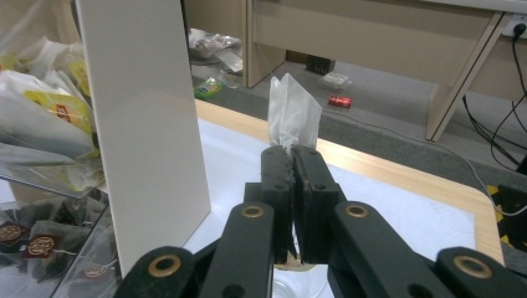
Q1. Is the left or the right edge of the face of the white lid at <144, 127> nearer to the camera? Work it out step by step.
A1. Normal (right, down, forward): (0.90, 0.30, -0.32)
Result: the left edge

